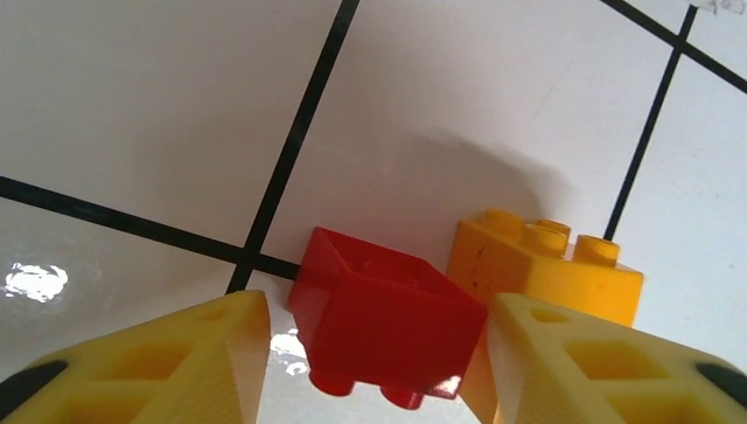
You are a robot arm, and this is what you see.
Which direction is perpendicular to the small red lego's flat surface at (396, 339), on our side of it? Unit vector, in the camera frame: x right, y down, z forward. x=0.27, y=0.25, z=-0.93
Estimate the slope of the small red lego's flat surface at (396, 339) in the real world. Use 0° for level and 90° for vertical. 3 degrees.
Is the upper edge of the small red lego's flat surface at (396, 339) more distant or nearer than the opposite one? Nearer.
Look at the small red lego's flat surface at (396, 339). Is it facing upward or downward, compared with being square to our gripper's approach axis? Upward.
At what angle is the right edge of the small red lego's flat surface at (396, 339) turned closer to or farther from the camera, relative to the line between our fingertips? Farther from the camera by 16 degrees.
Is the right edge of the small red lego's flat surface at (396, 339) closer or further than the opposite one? Further.
